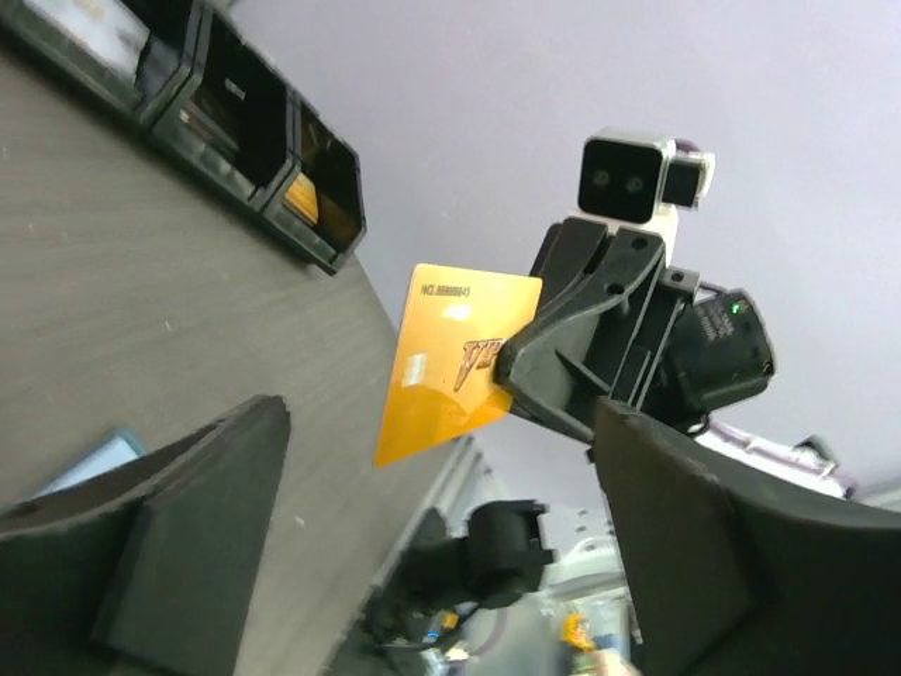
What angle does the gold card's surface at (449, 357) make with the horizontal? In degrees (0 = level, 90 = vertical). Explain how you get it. Normal (right, down, forward): (0.77, 0.22, -0.60)
Up: (0.85, -0.40, -0.34)
Result: 40 deg.
